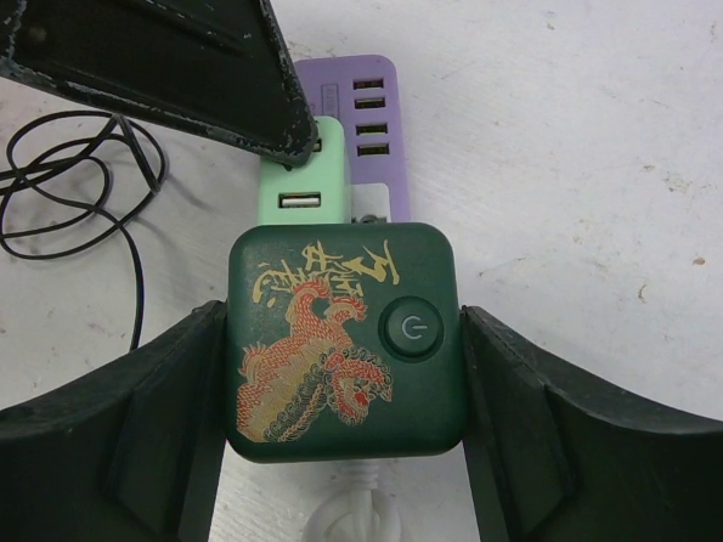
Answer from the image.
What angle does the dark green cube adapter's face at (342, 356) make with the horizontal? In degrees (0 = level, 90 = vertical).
4 degrees
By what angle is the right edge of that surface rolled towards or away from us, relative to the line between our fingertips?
1 degree away
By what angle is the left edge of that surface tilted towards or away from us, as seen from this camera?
0 degrees
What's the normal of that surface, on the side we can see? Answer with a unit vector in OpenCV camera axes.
x=0.03, y=-0.29, z=-0.96
